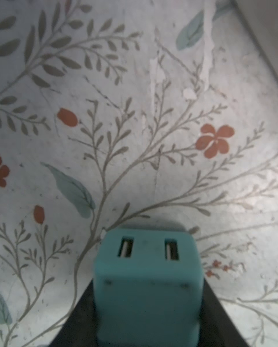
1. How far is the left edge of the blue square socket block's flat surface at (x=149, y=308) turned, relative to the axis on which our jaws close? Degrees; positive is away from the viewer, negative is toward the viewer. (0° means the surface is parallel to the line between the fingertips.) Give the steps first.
Normal (right, down, forward): x=-0.08, y=0.22, z=-0.97
Line between the fingertips: x=1.00, y=0.00, z=-0.02
Result: 3
